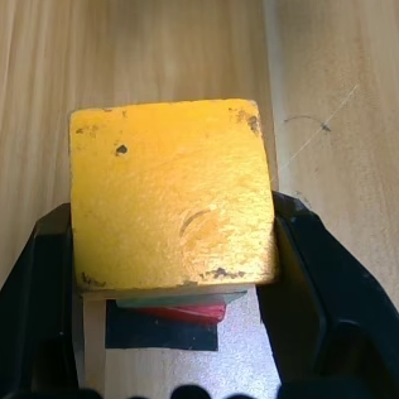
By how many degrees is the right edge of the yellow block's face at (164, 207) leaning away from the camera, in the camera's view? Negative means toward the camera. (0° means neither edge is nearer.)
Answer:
2
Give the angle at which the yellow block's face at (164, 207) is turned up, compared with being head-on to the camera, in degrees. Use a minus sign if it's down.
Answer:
14
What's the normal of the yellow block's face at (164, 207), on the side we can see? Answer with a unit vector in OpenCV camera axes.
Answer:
[0.10, -0.25, -0.96]
